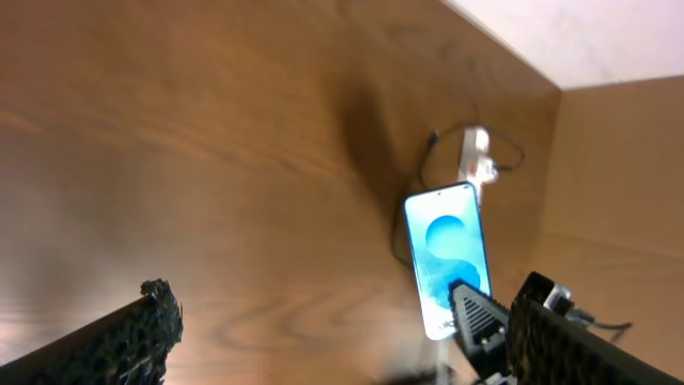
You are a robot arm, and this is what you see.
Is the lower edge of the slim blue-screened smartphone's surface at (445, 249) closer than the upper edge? No.
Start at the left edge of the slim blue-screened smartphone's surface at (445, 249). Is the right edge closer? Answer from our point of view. No.
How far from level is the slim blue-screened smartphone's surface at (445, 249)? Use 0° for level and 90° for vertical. 31 deg.
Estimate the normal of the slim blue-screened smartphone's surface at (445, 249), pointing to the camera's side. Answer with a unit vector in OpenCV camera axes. [0.14, 0.14, -0.98]
